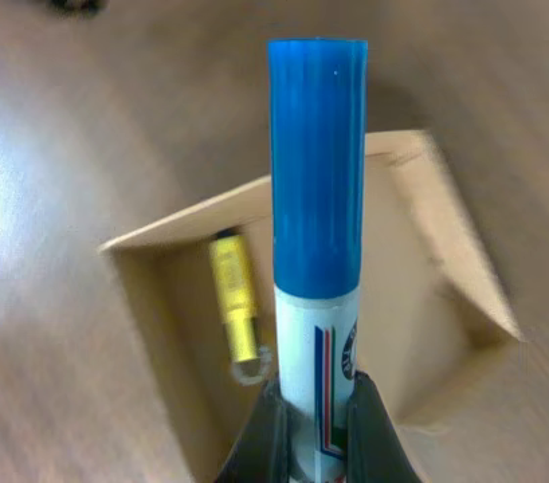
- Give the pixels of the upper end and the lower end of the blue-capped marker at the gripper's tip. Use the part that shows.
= x=314, y=39 and x=319, y=481
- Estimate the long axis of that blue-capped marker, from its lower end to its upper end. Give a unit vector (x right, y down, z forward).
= [-0.04, -0.95, -0.30]
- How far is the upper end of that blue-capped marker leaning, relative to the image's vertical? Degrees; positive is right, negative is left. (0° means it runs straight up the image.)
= -1
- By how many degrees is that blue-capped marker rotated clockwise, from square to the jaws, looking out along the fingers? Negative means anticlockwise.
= -1
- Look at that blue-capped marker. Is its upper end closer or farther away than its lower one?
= Closer.
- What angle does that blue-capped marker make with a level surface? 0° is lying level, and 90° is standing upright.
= 24°.
